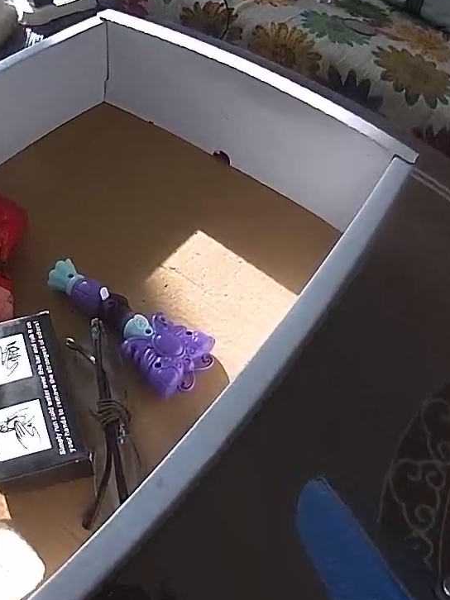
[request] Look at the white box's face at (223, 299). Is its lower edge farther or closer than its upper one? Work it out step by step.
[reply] Normal (right, down, forward): [0.18, -0.55, -0.81]
Result: closer
